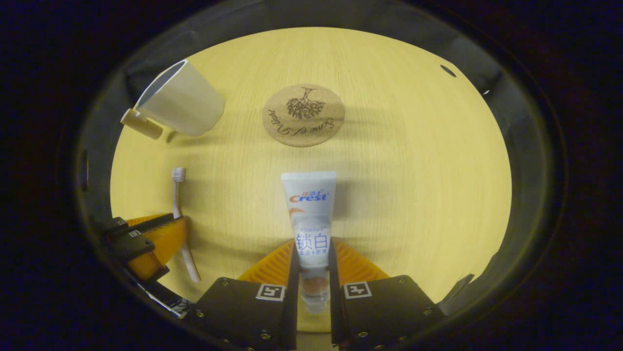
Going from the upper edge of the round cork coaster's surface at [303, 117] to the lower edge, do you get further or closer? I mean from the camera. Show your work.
Normal (right, down, forward): x=-0.01, y=-0.14, z=-0.99
Result: Closer.
